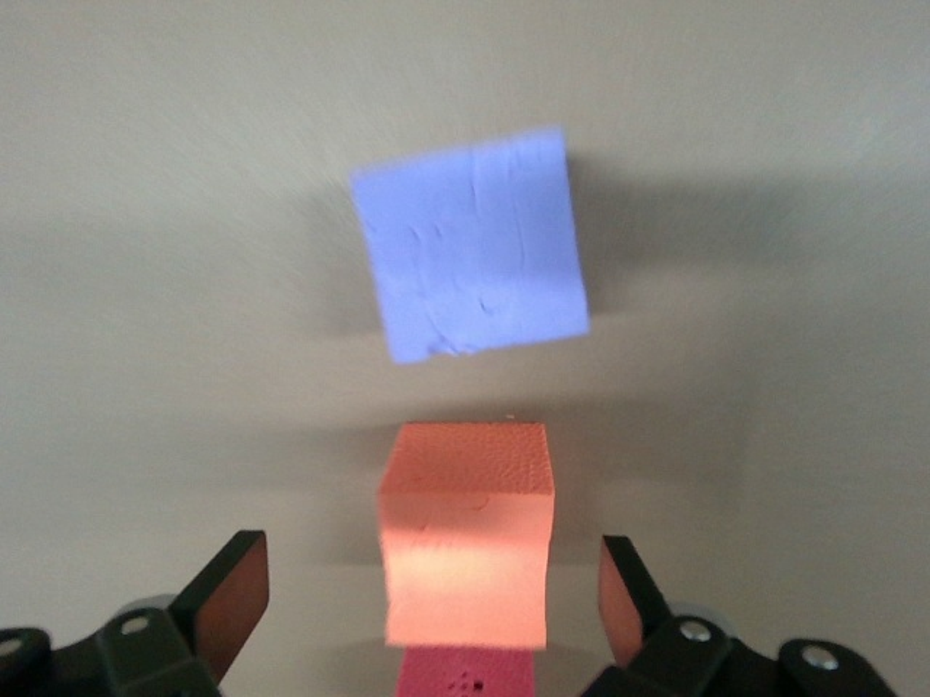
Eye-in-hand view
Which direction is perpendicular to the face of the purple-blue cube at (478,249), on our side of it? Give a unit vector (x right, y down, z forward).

x=-0.04, y=0.24, z=-0.97

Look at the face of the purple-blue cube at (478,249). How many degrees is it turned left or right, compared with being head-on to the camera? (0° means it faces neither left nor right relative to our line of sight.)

1° left

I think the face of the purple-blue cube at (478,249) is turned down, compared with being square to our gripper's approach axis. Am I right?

yes

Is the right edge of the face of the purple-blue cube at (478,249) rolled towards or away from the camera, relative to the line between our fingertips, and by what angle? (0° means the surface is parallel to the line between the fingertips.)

2° towards

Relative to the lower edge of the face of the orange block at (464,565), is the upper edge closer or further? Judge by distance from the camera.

closer

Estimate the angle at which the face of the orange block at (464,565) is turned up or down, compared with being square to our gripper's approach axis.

10° down

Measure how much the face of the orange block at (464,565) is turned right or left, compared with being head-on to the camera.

4° left

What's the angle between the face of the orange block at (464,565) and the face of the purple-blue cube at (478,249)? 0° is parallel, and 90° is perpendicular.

1°

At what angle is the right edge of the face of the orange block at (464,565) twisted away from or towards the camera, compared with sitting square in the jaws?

3° towards

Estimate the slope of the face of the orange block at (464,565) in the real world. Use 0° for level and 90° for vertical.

1°

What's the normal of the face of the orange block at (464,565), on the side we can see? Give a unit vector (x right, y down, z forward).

x=-0.06, y=0.25, z=-0.97

